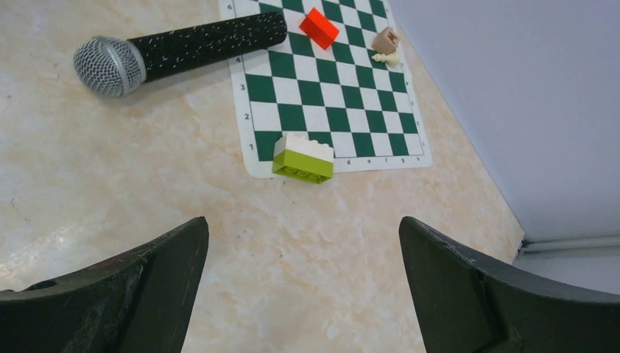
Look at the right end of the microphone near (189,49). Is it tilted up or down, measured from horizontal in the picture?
Up
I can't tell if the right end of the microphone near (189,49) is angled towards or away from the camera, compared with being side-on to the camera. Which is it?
Away
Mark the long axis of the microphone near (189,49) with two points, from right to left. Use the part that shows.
(286,24) and (79,77)
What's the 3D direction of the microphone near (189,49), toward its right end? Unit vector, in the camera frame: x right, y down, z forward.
(0.62, -0.47, 0.63)
